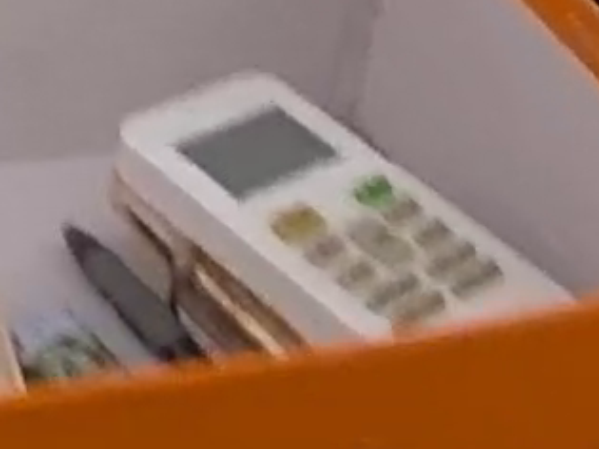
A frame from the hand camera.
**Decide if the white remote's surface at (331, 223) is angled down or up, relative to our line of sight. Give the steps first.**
Normal (right, down, forward): (0.14, -0.78, -0.61)
Result: up

